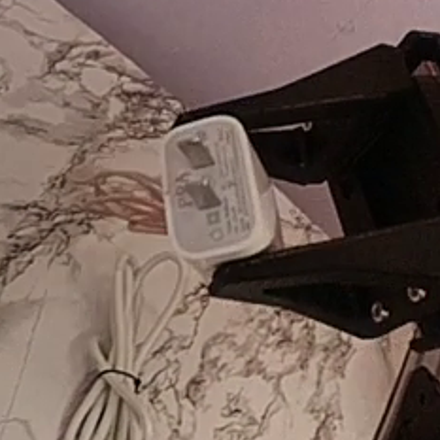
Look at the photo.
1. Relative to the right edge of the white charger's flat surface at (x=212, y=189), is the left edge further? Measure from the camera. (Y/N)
Y
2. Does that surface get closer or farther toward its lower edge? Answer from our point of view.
Closer.
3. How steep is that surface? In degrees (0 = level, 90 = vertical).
53°.
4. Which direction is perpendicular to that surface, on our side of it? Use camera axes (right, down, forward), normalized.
(-0.26, -0.32, -0.91)
